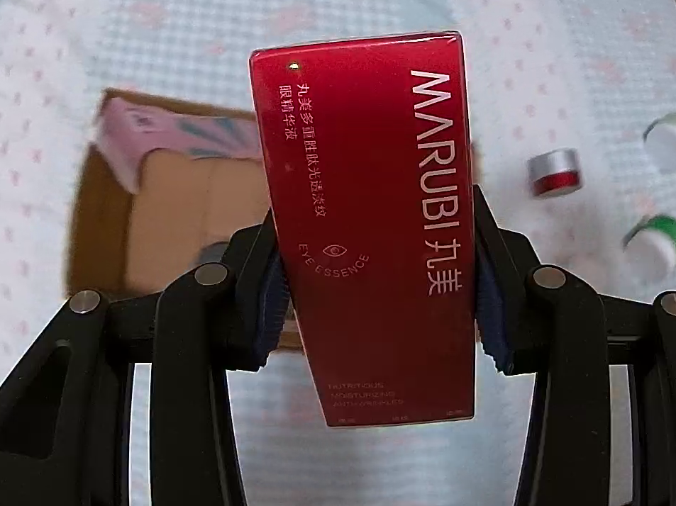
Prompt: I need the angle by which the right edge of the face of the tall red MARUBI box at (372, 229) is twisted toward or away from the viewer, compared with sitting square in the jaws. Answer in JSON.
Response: {"direction": "toward", "degrees": 1}

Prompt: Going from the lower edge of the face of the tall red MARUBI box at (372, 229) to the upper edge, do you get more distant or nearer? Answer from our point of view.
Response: Nearer

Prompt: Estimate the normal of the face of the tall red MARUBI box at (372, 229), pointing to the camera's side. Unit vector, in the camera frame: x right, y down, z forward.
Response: [-0.09, 0.47, -0.88]

